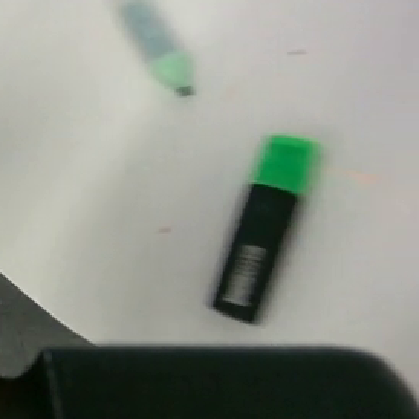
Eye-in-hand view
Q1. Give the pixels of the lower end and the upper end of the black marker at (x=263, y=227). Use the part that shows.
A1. (x=231, y=316) and (x=296, y=137)

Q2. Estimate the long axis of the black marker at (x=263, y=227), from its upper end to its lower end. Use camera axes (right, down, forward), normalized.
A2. x=-0.33, y=0.90, z=-0.29

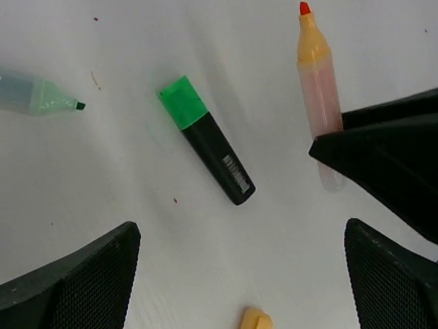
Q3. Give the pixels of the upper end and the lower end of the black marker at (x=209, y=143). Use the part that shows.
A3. (x=170, y=84) and (x=246, y=200)

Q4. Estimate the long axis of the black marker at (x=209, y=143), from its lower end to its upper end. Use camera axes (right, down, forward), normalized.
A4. x=-0.54, y=-0.82, z=-0.21

